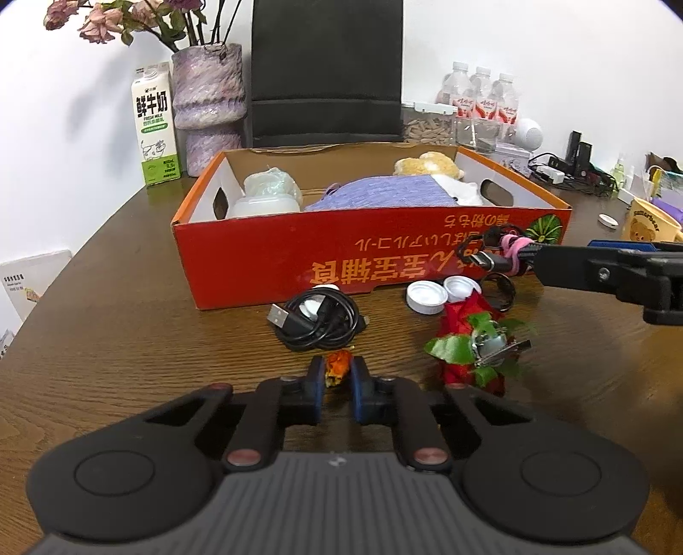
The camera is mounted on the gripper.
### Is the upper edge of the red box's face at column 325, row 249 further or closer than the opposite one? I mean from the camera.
Closer.

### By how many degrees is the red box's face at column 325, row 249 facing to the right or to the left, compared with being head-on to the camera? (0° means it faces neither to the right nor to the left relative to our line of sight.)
Right by 10 degrees.

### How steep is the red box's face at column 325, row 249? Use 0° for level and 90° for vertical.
87 degrees.

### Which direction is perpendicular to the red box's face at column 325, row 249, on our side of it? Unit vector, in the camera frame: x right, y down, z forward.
(0.19, 0.60, -0.78)

